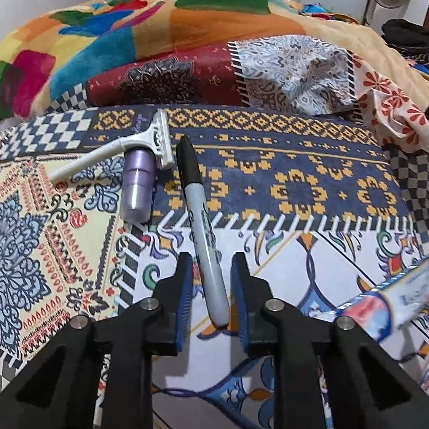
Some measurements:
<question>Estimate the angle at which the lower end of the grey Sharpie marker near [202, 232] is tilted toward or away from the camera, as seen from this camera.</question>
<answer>toward by 26°</answer>
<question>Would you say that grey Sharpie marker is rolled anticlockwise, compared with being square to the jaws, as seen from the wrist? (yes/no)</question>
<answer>yes</answer>
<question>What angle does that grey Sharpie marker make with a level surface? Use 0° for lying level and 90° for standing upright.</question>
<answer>4°</answer>
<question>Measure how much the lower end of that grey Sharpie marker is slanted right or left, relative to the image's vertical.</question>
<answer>right by 13°</answer>
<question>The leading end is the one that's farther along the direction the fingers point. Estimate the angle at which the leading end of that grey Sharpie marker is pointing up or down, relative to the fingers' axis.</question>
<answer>up by 45°</answer>
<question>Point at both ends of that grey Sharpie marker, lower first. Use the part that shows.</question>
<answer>[224, 327] and [182, 136]</answer>
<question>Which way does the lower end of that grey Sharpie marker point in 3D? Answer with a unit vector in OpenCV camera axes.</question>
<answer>x=0.22, y=0.88, z=-0.43</answer>
